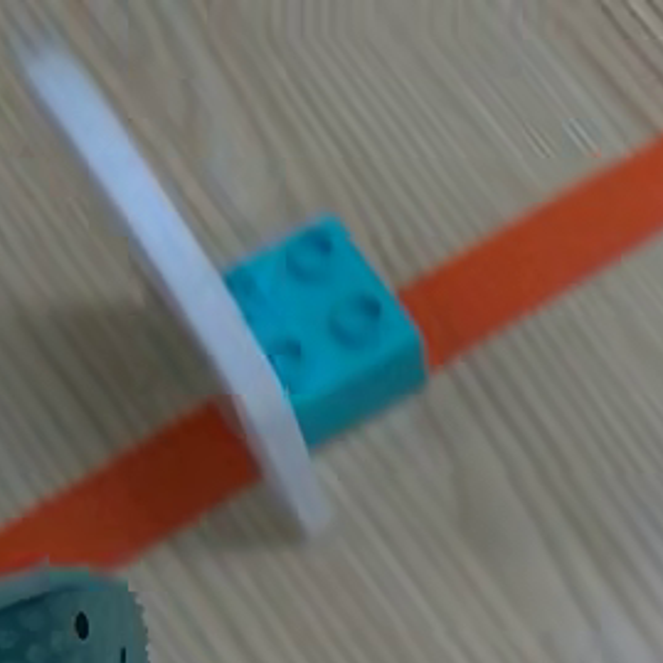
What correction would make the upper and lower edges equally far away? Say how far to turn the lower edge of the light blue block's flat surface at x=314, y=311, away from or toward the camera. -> Turn it 28 degrees away from the camera
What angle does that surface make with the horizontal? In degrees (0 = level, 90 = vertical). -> 4 degrees
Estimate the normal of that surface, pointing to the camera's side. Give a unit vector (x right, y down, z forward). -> [-0.12, -0.45, -0.88]
